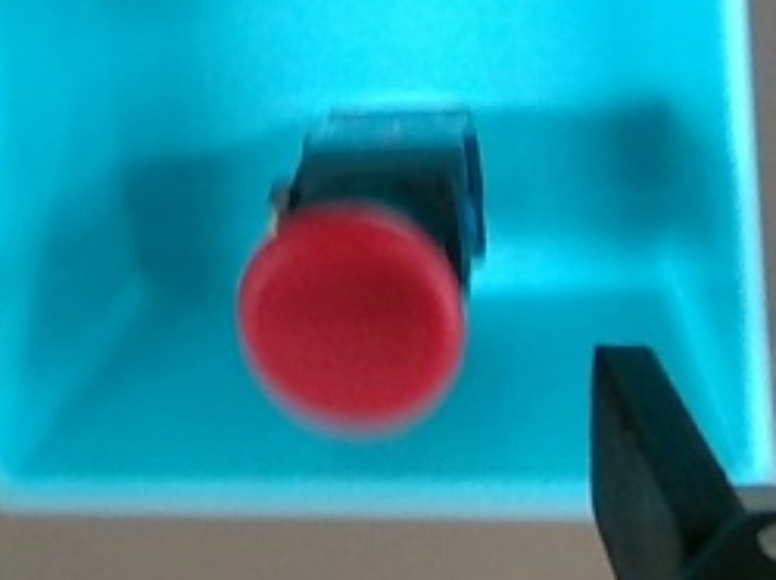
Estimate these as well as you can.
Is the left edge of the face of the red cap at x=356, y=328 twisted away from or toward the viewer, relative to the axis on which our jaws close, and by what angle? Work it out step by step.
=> Normal (right, down, forward): x=-0.09, y=0.38, z=-0.92
Line between the fingertips: x=1.00, y=-0.03, z=0.05
Result: Away from the viewer by 8°
